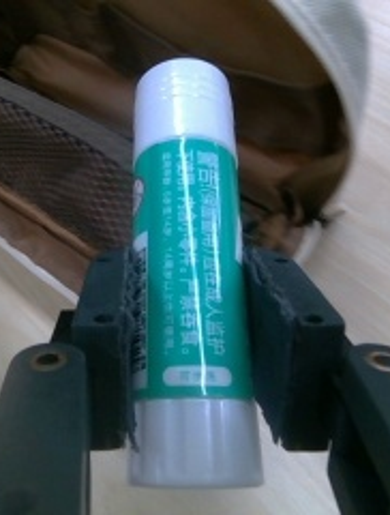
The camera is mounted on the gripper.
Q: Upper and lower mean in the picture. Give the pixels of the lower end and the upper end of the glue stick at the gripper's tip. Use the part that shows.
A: (196, 486) and (180, 58)
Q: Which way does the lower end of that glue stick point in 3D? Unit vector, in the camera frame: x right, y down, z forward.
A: (0.04, 0.90, -0.44)
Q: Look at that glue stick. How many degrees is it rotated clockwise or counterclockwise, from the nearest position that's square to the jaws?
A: 0 degrees.
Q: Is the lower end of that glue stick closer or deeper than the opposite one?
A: Closer.
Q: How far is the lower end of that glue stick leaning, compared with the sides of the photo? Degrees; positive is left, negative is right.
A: -2
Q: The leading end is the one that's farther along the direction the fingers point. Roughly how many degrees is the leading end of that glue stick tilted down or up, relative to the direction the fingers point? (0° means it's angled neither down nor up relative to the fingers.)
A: Up by 46 degrees.
